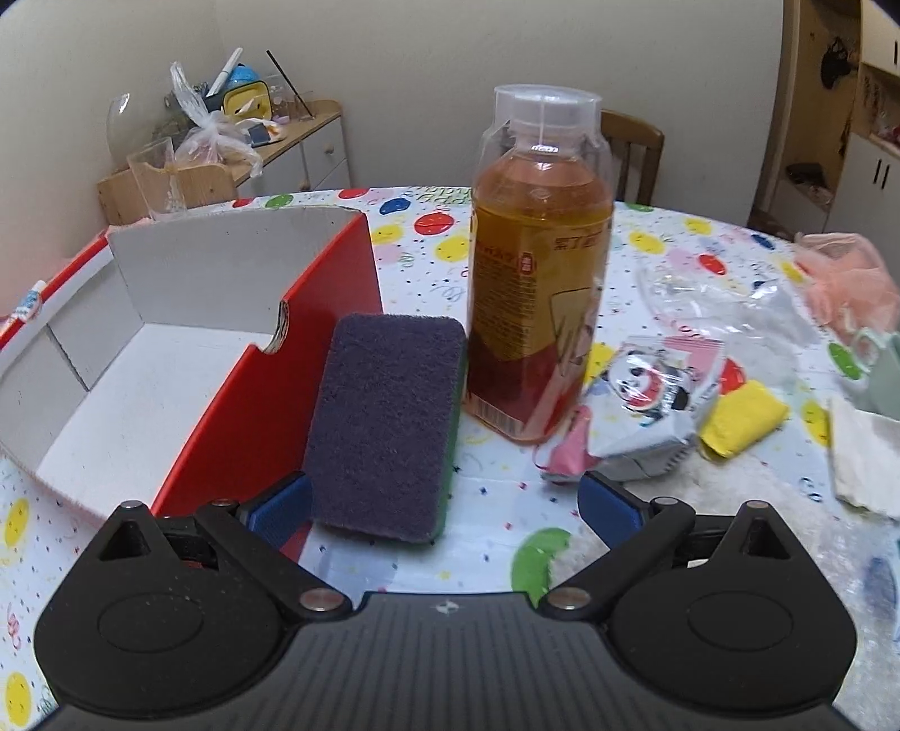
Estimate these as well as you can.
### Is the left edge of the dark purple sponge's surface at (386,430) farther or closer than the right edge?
farther

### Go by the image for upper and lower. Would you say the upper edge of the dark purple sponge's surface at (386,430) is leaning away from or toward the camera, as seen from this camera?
away

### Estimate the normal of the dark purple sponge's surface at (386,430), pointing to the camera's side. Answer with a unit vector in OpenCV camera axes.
x=-0.10, y=-0.37, z=-0.92

